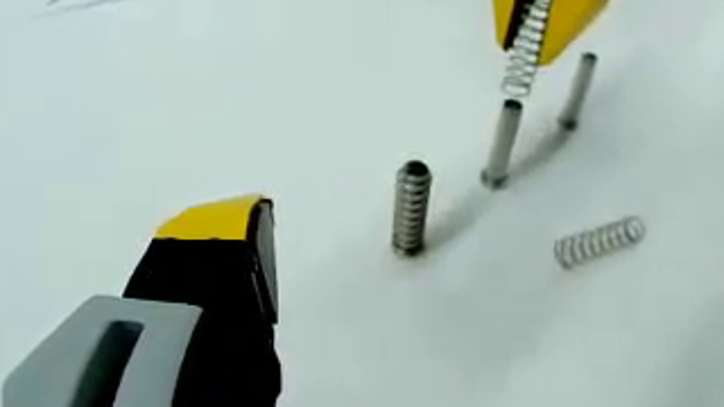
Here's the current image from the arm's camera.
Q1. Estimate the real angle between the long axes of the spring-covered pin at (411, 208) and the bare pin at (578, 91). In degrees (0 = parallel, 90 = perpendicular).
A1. 2 degrees

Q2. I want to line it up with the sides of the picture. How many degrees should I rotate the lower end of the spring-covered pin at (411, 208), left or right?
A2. turn it 5 degrees right

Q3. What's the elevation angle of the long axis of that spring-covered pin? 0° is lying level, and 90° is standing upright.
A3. 89 degrees

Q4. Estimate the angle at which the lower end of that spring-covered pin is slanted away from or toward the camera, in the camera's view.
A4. 49 degrees away from the camera

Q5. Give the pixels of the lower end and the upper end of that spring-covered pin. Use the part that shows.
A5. (406, 255) and (415, 160)

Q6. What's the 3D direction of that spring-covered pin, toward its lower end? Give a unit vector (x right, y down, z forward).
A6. x=-0.02, y=0.67, z=0.74

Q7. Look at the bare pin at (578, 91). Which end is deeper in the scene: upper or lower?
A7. the lower end

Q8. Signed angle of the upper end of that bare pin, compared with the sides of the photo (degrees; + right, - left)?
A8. 19

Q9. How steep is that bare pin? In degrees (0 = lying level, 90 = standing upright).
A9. 88 degrees

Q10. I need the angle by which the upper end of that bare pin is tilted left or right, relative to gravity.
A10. 2 degrees right

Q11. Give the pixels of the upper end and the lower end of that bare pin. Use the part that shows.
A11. (592, 52) and (564, 130)

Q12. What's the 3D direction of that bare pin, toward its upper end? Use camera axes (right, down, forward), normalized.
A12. x=0.05, y=-0.65, z=-0.76

